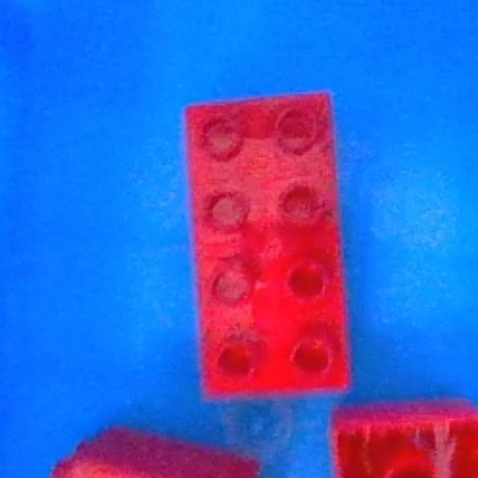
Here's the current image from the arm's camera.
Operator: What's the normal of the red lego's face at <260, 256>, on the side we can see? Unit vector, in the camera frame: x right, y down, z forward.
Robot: (-0.08, -0.07, -0.99)
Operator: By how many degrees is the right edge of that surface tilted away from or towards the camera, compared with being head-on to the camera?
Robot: 3 degrees towards.
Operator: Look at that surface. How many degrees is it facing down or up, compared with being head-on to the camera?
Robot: 3 degrees up.
